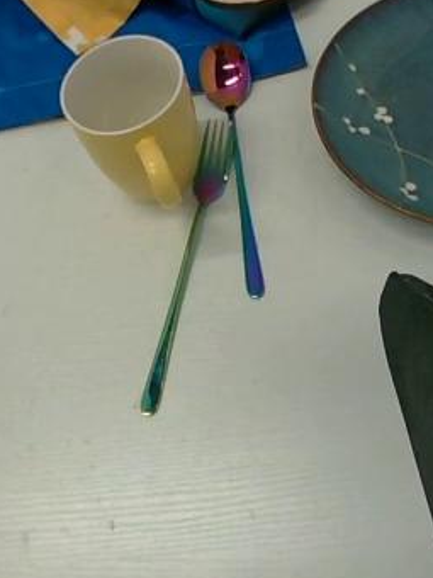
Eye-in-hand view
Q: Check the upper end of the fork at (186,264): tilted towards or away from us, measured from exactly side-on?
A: away from us
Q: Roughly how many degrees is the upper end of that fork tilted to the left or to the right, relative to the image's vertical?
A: 15 degrees to the right
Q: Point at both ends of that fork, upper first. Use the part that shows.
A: (226,120) and (145,415)
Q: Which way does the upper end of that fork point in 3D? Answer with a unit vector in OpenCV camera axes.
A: [0.23, -0.92, 0.30]
